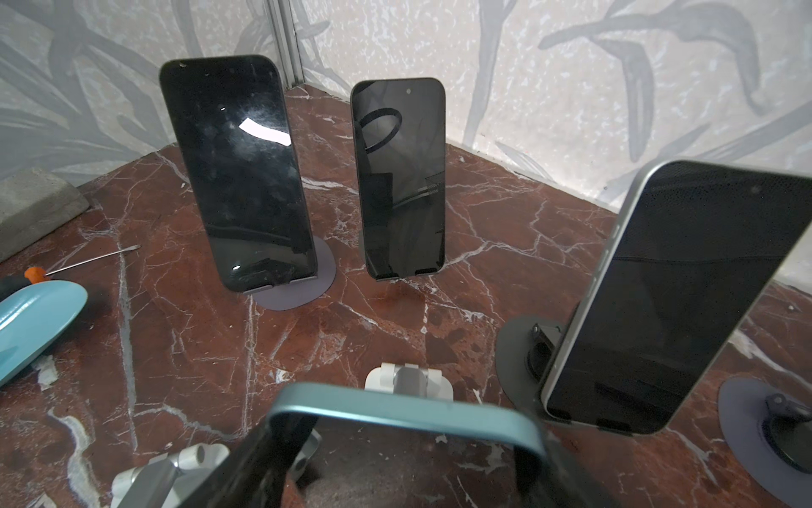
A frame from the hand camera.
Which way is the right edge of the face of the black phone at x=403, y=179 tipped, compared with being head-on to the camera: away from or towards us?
Away.
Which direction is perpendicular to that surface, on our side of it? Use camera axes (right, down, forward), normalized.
x=0.18, y=0.35, z=-0.92
